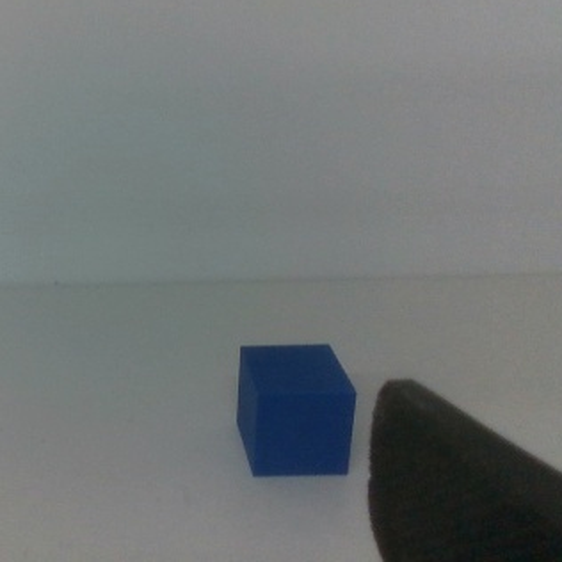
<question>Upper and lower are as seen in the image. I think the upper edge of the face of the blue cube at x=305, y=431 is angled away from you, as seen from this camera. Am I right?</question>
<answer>No</answer>
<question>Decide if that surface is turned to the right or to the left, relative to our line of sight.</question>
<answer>To the right</answer>
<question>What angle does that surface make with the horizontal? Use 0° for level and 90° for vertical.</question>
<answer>89 deg</answer>
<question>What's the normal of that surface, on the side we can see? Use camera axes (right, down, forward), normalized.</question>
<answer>(0.23, 0.41, -0.88)</answer>
